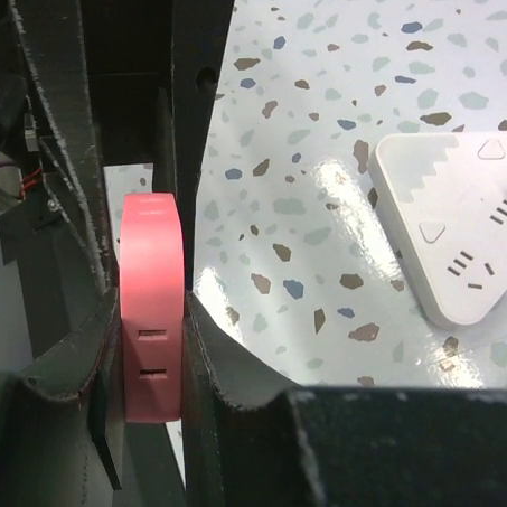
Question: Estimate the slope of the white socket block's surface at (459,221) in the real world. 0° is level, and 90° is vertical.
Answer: 10°

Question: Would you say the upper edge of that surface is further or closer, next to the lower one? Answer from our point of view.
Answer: further

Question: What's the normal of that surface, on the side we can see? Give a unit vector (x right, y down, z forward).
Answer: [-0.10, -0.21, -0.97]

